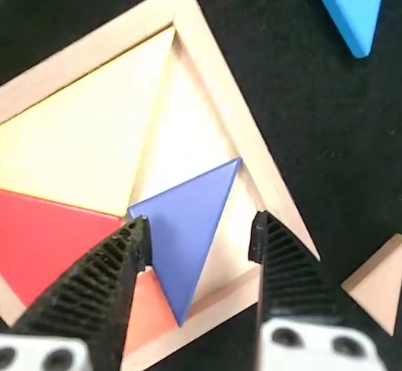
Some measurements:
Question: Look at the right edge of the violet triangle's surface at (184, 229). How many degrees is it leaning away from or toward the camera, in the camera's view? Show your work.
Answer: Normal (right, down, forward): (0.17, 0.17, -0.97)
Result: Away from the camera by 8 degrees

